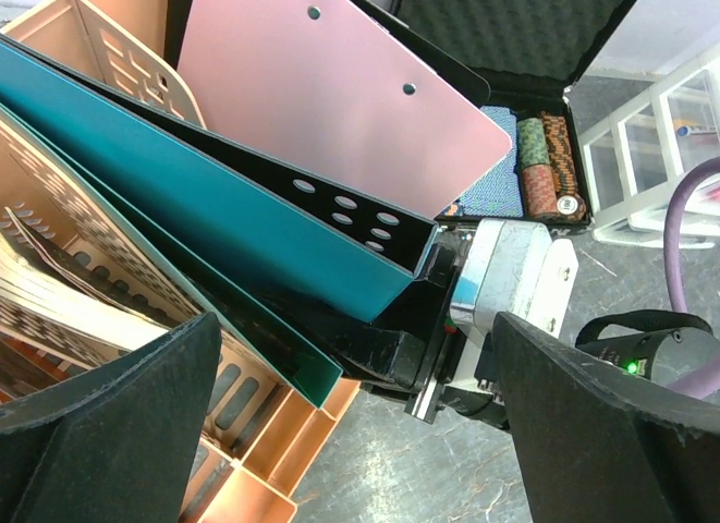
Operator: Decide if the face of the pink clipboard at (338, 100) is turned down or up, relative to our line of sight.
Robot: Down
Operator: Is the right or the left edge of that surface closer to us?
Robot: Right
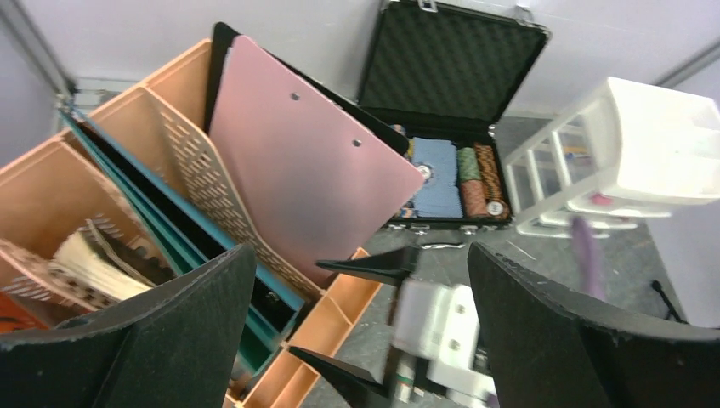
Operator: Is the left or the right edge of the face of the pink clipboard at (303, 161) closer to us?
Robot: Right
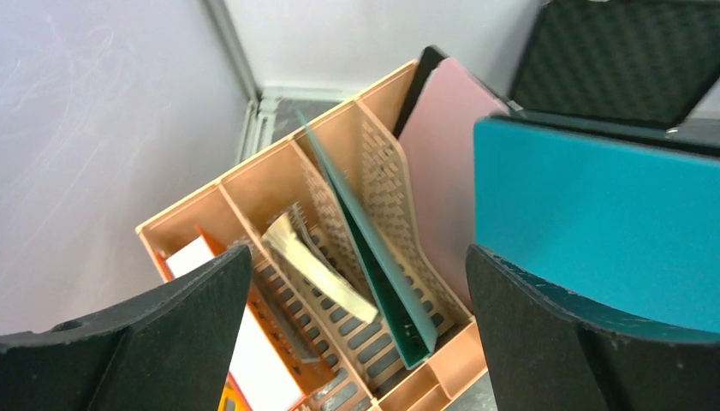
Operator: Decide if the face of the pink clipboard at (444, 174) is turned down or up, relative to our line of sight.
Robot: Down
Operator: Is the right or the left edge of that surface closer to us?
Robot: Right
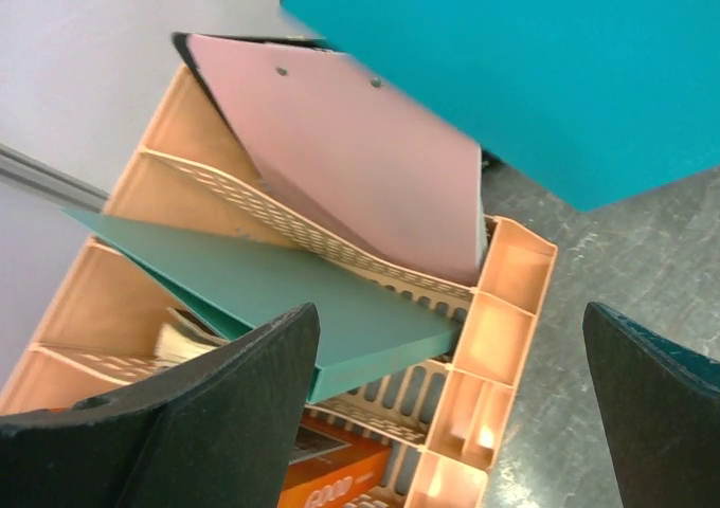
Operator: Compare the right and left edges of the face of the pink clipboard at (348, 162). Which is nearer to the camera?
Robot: Right
